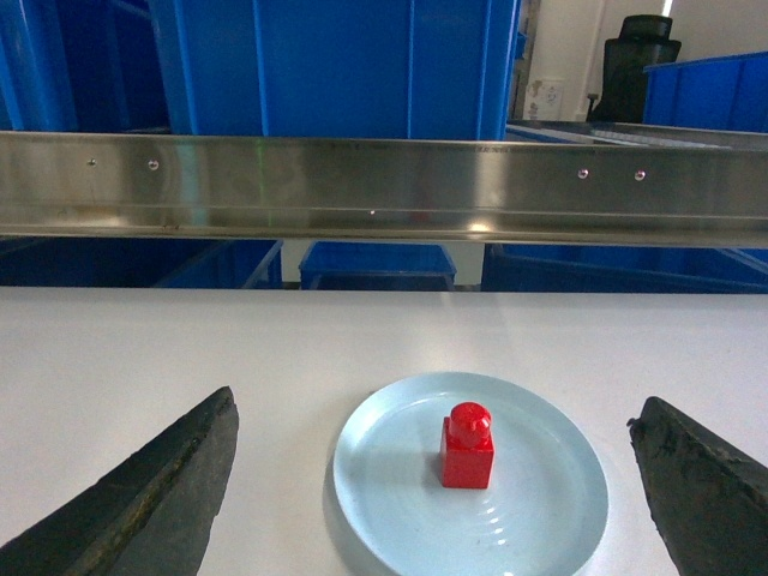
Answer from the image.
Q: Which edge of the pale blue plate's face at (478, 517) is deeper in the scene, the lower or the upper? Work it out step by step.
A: Normal (right, down, forward): [0.00, -0.87, -0.49]
Result: upper
